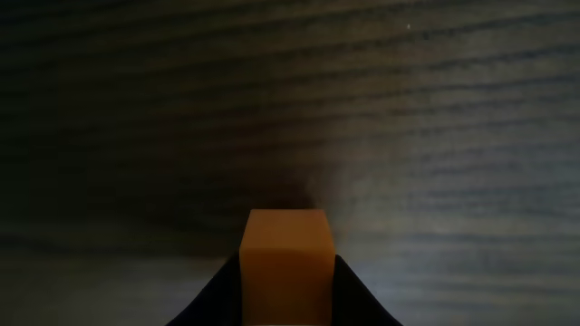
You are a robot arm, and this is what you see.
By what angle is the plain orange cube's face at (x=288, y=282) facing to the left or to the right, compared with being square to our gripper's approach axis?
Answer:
6 degrees right
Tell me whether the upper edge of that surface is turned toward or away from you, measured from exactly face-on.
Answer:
Toward
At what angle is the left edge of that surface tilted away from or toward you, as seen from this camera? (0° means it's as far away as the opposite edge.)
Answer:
3 degrees toward
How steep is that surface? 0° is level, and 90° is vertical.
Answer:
7 degrees
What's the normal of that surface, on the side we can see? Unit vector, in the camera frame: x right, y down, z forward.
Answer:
[0.05, 0.12, -0.99]
